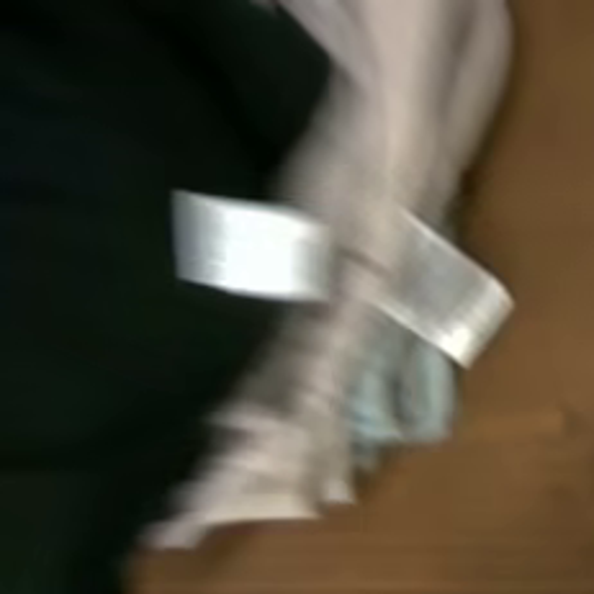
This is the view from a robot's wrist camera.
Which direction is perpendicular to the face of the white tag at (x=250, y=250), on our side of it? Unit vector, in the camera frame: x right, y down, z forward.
(-0.37, 0.11, -0.92)

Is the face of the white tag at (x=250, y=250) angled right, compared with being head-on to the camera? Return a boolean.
false

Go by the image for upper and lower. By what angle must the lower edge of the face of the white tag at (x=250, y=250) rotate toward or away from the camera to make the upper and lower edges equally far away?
turn it toward the camera by 4 degrees

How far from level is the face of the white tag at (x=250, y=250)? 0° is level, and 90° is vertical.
19 degrees

